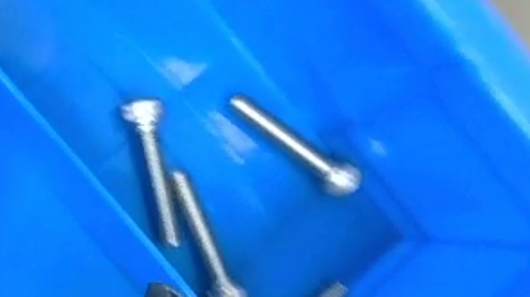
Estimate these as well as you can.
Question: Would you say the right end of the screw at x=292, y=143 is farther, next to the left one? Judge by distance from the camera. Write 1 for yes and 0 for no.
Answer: 1

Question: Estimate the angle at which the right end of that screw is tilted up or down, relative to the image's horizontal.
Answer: down by 37 deg

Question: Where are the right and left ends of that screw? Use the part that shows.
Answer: x=355, y=190 and x=231, y=97

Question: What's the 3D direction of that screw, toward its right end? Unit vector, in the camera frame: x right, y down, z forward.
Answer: x=0.77, y=0.61, z=0.16

